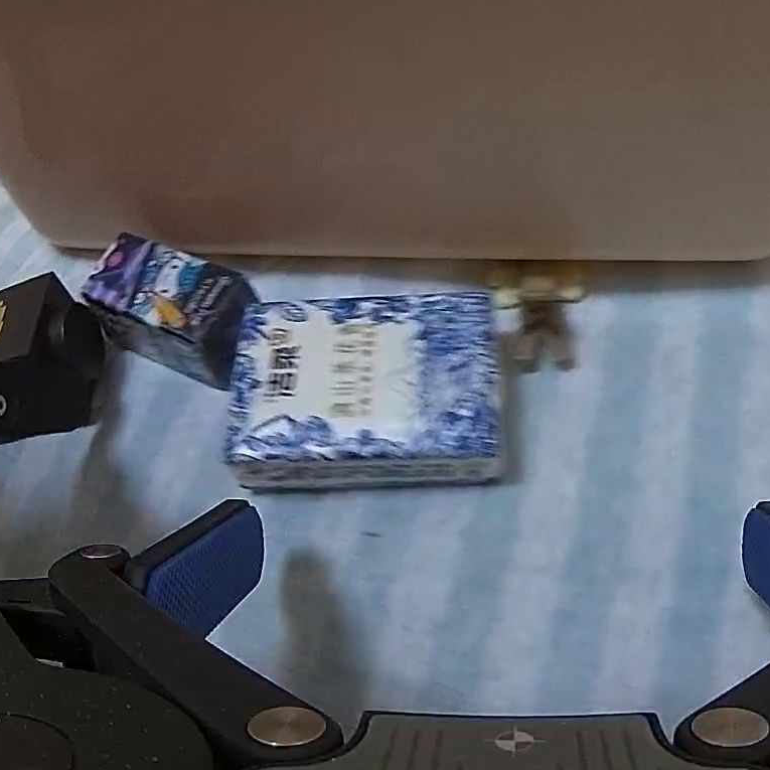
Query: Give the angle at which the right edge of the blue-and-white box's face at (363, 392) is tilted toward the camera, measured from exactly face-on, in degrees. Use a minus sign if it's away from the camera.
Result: 11
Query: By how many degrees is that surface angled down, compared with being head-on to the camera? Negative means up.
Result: -33
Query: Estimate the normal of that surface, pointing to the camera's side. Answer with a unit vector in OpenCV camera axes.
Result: x=-0.14, y=-0.54, z=-0.83
